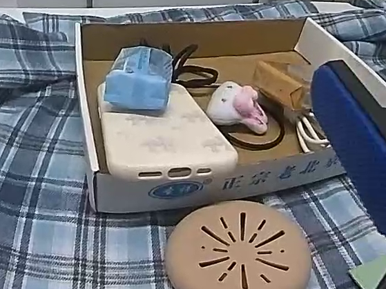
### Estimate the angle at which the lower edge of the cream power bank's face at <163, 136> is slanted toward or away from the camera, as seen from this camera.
66° toward the camera

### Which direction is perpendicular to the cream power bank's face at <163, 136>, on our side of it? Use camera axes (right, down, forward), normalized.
x=0.08, y=-0.90, z=-0.43

